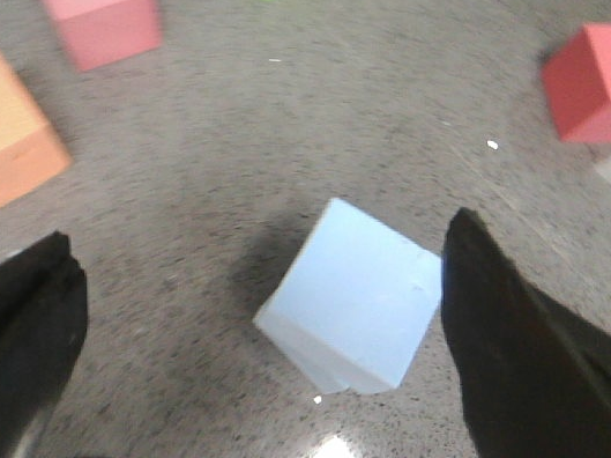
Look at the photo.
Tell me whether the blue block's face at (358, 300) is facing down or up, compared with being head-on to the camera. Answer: up
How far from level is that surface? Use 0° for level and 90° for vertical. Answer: 4 degrees
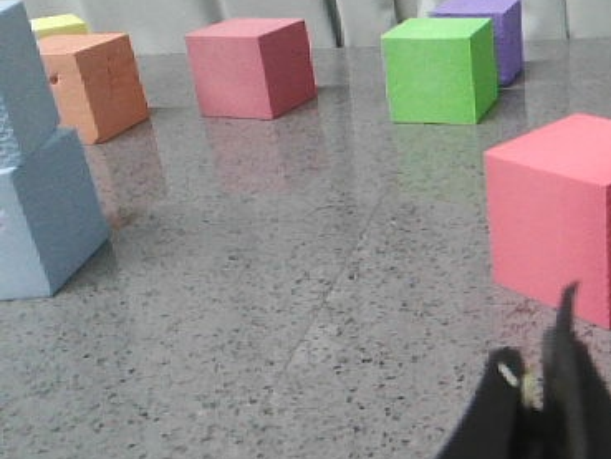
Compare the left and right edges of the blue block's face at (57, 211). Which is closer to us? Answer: the left edge
